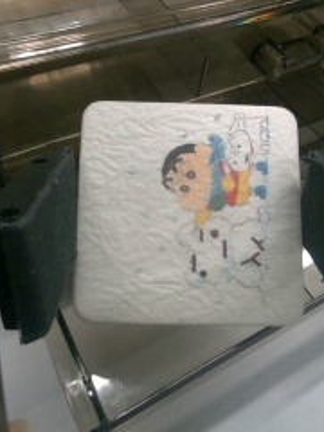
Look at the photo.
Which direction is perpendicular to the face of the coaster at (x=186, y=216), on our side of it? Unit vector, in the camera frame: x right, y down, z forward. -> [-0.02, -0.25, -0.97]
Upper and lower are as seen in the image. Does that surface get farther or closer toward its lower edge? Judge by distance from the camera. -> closer
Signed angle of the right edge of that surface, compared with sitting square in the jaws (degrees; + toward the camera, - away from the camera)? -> 1
